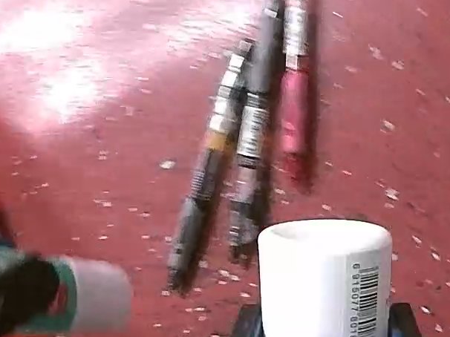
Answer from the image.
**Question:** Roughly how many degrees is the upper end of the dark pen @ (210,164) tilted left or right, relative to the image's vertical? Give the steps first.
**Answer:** Ends: upper (249,39); lower (177,291)
Result: Right by 16°

